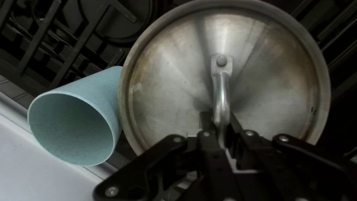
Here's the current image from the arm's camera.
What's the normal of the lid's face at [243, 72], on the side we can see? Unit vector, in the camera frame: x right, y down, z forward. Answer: [-0.11, 0.18, -0.98]
